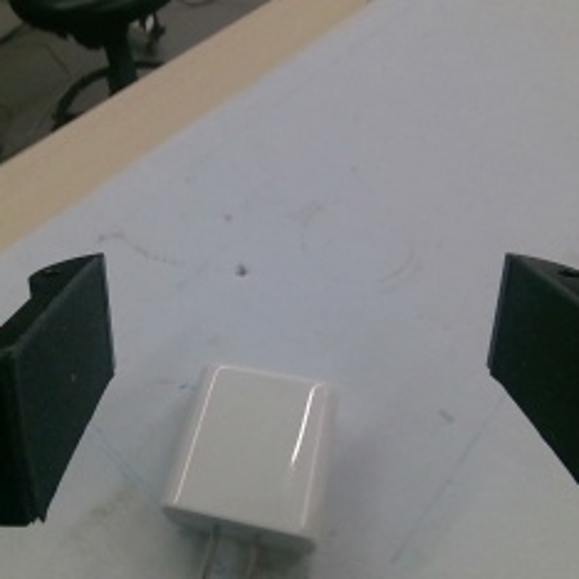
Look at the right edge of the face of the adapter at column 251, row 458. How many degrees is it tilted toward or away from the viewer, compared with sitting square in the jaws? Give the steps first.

Normal (right, down, forward): x=0.01, y=-0.59, z=-0.81
Line between the fingertips: x=1.00, y=0.00, z=0.06
Result: 3 degrees toward the viewer

